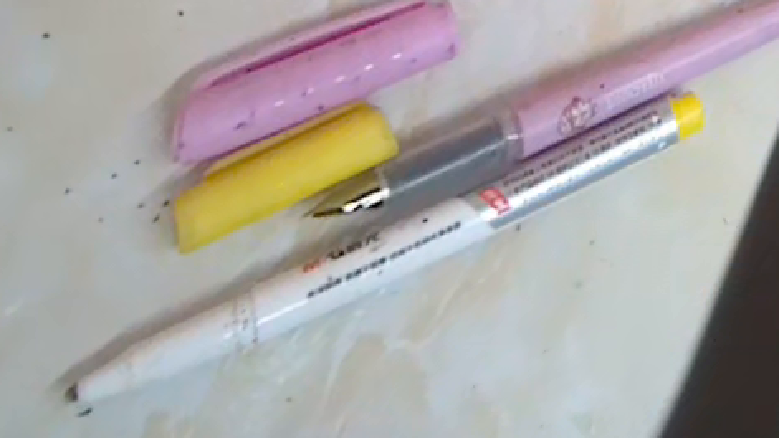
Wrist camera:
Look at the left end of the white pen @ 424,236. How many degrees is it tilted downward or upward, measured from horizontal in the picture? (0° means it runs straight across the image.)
25 degrees down
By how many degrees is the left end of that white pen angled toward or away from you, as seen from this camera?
7 degrees toward
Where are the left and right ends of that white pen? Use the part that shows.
68,403 and 701,107
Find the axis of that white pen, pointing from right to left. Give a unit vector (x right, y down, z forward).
(-0.95, 0.29, -0.10)
